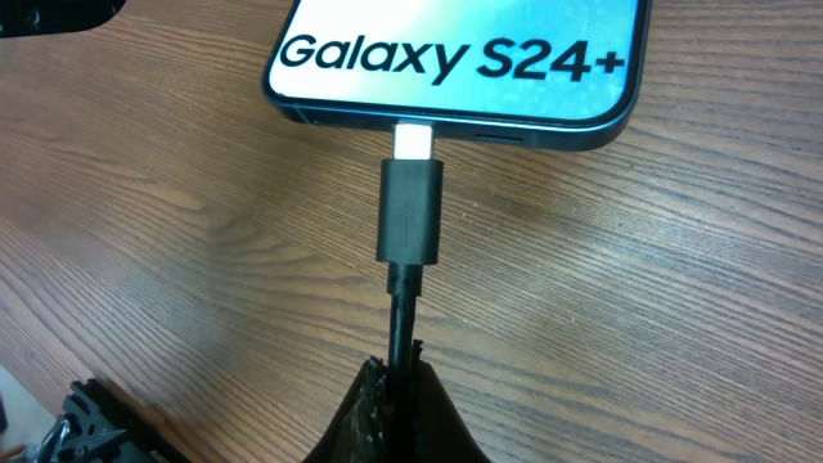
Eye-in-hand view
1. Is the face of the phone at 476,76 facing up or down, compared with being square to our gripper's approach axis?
Up.
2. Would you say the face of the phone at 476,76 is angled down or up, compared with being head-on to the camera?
Up.
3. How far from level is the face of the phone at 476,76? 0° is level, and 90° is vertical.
10°.
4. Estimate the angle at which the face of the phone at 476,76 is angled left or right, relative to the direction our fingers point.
Left by 16°.
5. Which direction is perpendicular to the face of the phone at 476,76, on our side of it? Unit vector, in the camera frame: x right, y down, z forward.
x=-0.22, y=-0.24, z=-0.95
